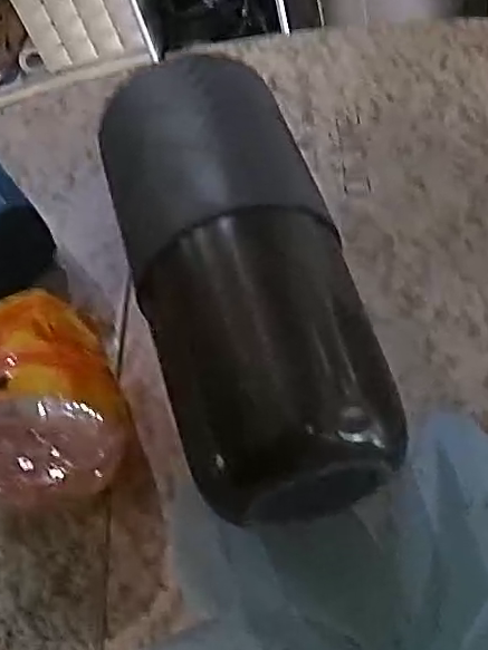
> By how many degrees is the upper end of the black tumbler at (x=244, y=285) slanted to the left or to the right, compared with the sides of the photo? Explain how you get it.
Ends: upper (x=172, y=57); lower (x=313, y=518)
Result: 17 degrees left
